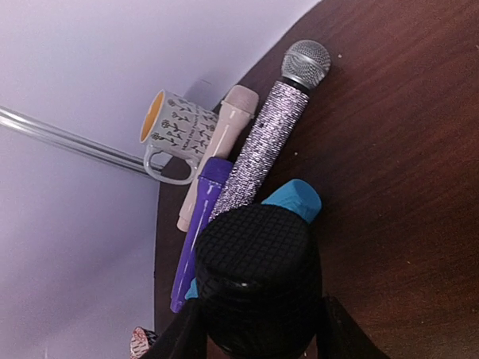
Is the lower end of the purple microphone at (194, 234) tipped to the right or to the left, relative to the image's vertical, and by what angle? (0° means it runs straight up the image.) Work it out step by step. Ends: lower (173, 311); upper (219, 157)
Result: Left by 17 degrees.
